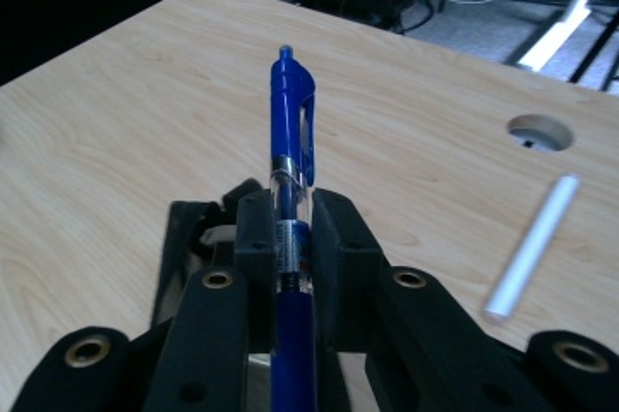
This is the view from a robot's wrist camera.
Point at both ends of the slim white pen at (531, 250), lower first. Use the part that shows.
(492, 320) and (573, 174)
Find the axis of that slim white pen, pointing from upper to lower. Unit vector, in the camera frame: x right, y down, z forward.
[-0.61, 0.63, -0.49]
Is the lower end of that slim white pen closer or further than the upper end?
closer
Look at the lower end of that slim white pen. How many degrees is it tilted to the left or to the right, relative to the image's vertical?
29 degrees left
